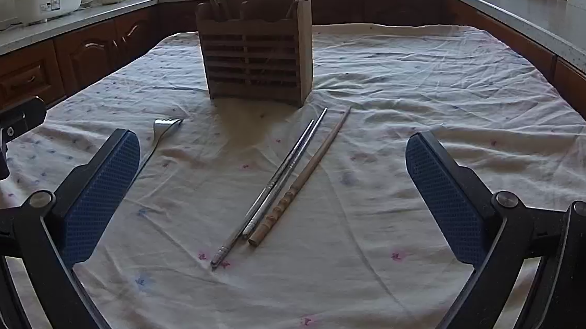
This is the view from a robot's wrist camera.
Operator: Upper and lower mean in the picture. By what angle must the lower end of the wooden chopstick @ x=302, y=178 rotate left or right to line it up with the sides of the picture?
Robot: Turn it right by 36°.
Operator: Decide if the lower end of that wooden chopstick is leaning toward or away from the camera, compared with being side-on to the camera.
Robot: Toward the camera.
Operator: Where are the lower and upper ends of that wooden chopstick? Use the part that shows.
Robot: x=250, y=245 and x=350, y=107
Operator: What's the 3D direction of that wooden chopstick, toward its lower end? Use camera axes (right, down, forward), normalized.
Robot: (-0.43, 0.55, -0.72)
